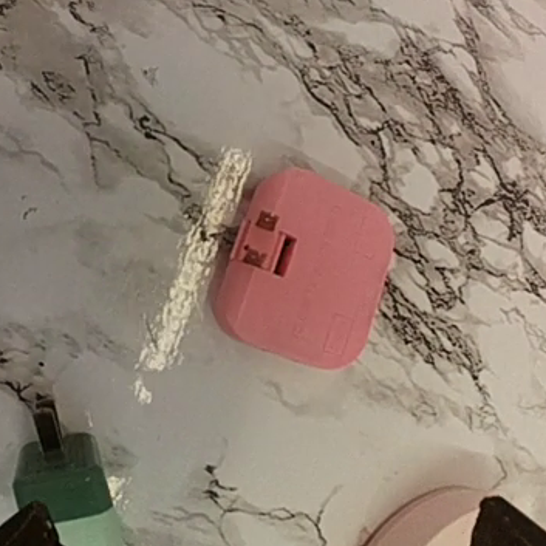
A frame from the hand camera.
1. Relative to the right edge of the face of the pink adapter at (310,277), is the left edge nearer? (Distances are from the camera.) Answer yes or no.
Yes
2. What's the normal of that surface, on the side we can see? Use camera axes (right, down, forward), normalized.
(0.36, -0.04, -0.93)
